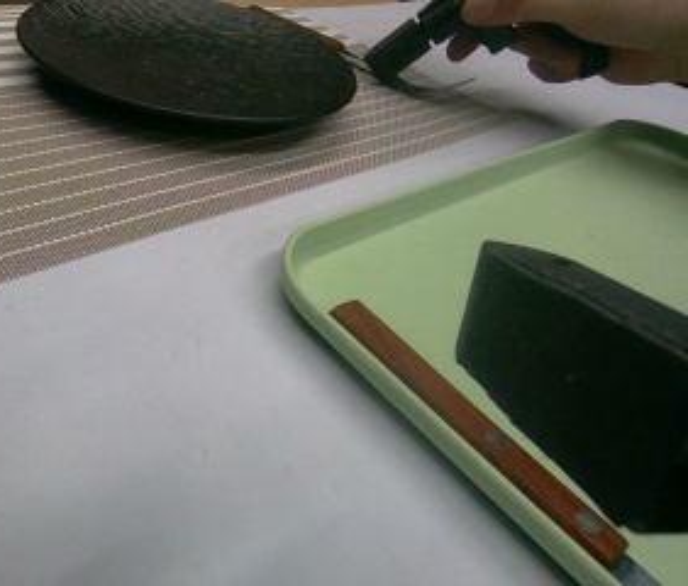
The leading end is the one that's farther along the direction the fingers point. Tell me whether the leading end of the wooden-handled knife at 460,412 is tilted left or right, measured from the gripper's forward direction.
Left
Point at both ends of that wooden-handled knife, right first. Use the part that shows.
620,558 and 340,303
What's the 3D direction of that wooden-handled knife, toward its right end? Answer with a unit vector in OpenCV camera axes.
(0.69, 0.65, -0.32)
